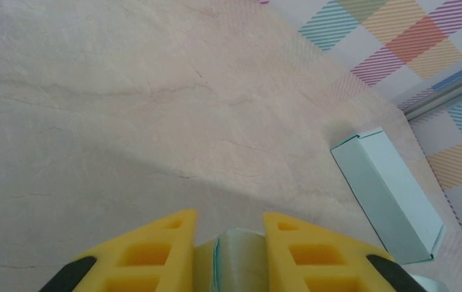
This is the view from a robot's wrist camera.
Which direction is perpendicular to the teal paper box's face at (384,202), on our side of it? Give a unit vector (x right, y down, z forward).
[-0.67, 0.12, -0.73]
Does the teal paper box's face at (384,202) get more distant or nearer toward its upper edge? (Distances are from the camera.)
Nearer
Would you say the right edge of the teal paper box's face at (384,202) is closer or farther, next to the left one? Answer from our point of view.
Closer
